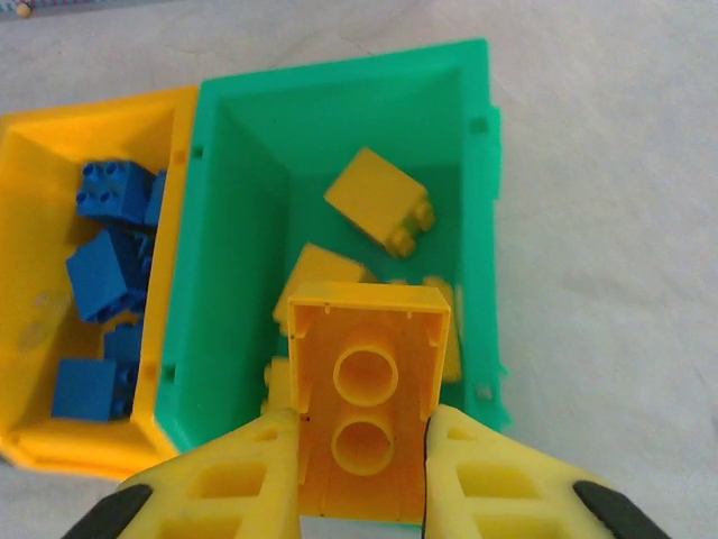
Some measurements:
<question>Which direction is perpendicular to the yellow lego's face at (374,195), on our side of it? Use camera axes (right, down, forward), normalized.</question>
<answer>[-0.27, -0.20, -0.94]</answer>
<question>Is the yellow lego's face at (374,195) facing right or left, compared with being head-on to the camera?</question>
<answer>Left.</answer>
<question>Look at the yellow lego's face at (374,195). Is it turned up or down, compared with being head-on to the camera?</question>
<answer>Up.</answer>
